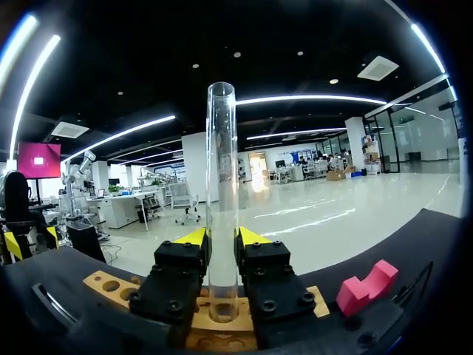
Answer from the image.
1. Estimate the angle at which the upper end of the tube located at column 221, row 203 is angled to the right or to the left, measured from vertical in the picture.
to the left by 1 degree
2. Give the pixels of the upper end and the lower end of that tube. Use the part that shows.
column 221, row 82 and column 224, row 322
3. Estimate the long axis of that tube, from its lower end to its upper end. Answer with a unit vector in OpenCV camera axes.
x=-0.02, y=-0.99, z=0.14
